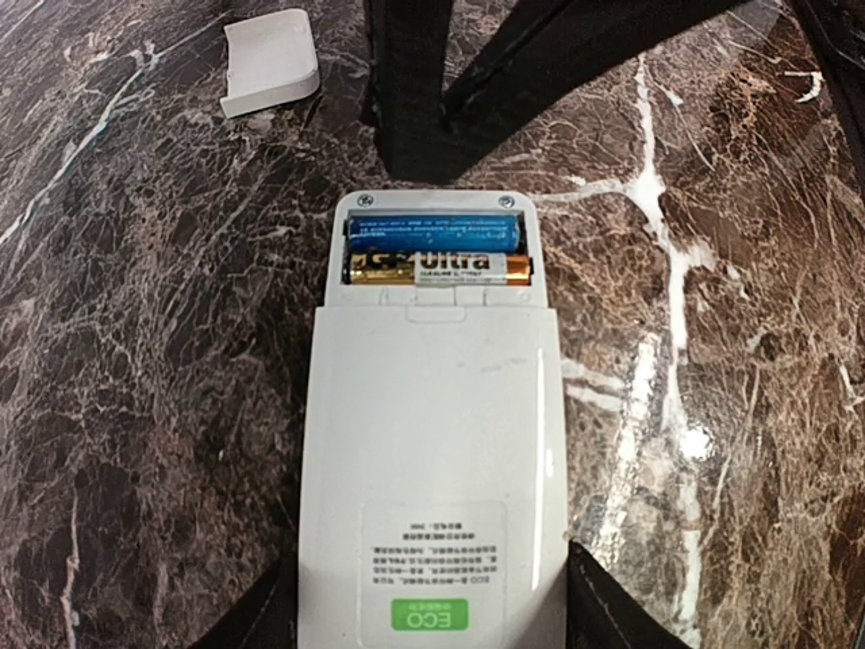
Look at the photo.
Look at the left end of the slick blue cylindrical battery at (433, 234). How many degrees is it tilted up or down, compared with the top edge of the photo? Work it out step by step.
Ends: left (348, 233); right (519, 237)
Result: Up by 1 degree

